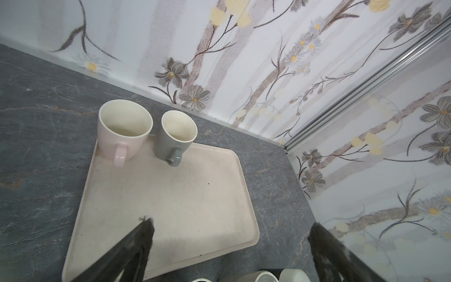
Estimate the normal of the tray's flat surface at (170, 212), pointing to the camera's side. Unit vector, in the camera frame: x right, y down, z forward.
(0.57, -0.56, -0.61)
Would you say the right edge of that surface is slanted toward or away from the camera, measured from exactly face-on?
away from the camera
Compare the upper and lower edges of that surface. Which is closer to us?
the lower edge
